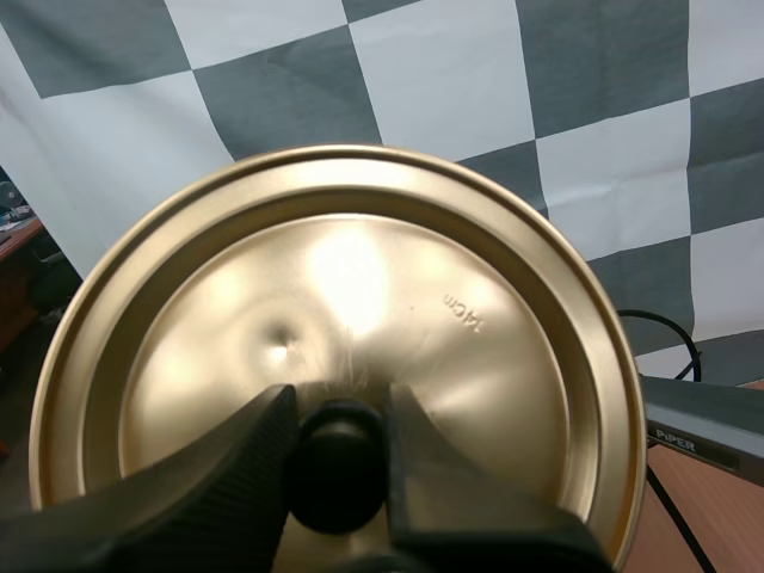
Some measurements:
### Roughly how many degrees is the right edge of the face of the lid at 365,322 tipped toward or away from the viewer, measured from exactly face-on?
3 deg toward

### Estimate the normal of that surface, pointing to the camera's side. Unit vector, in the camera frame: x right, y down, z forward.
(-0.02, -0.04, -1.00)

